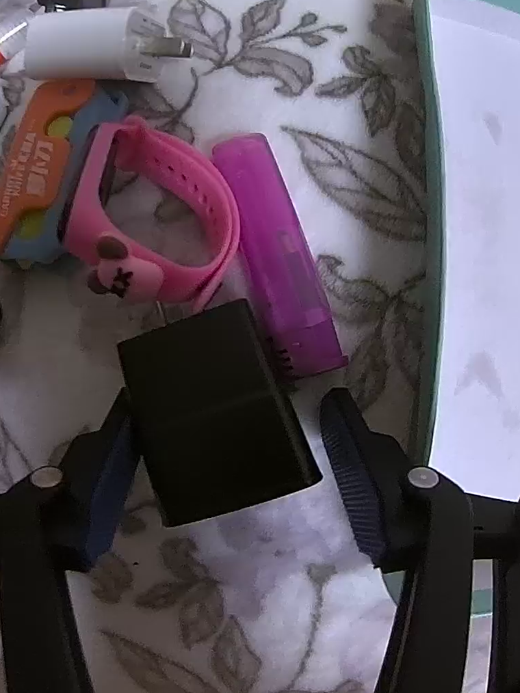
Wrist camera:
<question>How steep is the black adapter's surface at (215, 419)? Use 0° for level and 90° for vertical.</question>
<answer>10°</answer>
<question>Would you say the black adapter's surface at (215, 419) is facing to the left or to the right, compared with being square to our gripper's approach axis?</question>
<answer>left</answer>
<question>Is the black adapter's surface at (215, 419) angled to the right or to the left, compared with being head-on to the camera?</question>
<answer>left</answer>
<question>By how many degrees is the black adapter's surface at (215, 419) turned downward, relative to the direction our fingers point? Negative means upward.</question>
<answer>-37</answer>
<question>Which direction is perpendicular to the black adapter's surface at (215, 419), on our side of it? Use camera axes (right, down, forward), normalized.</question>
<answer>x=-0.08, y=-0.24, z=-0.97</answer>
